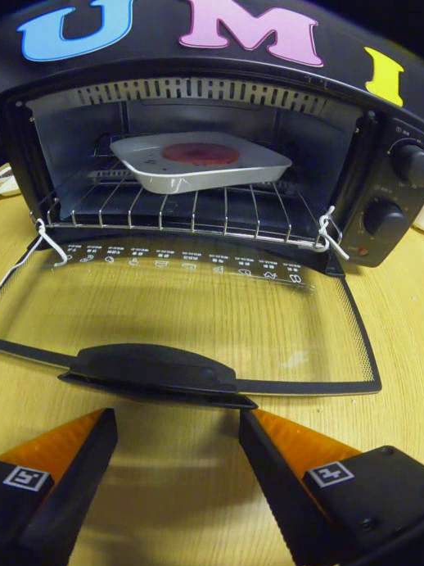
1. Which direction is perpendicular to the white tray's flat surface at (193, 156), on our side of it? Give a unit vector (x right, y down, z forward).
[0.08, -0.61, -0.78]
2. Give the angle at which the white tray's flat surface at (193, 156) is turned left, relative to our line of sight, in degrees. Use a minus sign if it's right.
-2
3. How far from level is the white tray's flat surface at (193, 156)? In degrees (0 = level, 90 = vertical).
2 degrees.
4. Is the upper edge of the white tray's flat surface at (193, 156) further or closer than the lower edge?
Further.
